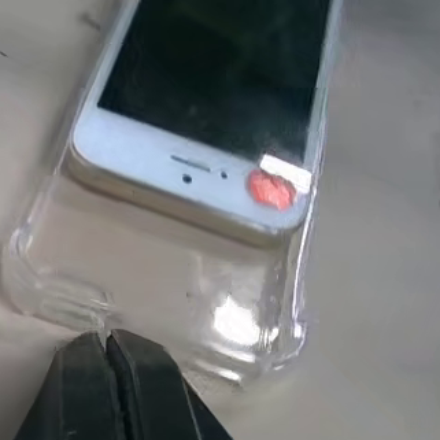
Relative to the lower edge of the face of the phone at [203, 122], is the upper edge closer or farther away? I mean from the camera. Farther away.
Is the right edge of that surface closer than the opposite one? Nope.
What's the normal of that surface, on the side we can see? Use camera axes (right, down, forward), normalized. [0.37, -0.56, -0.74]
